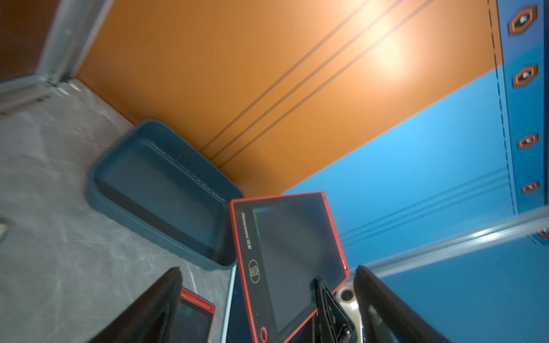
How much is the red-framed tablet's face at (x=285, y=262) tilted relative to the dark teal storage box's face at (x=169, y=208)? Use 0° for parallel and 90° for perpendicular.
17°
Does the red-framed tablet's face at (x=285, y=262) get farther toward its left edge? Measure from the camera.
no
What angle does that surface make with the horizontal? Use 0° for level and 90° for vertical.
17°
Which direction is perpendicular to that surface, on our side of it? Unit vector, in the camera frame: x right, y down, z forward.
(0.66, -0.37, -0.65)
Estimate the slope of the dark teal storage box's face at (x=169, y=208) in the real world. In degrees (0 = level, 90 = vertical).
1°
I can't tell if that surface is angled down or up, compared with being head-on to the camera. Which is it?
up
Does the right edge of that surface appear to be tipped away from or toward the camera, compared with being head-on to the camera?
away
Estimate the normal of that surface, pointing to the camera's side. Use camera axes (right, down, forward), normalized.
(0.79, -0.47, -0.40)
